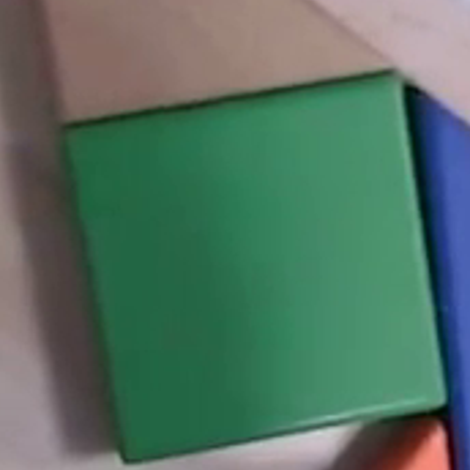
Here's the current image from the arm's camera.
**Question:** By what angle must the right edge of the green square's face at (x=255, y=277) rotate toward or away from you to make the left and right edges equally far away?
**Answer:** turn it toward me by 5 degrees

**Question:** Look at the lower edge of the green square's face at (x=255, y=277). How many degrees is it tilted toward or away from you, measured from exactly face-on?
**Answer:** away from me by 3 degrees

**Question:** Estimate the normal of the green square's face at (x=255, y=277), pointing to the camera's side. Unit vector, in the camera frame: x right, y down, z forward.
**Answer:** x=0.08, y=0.02, z=-1.00

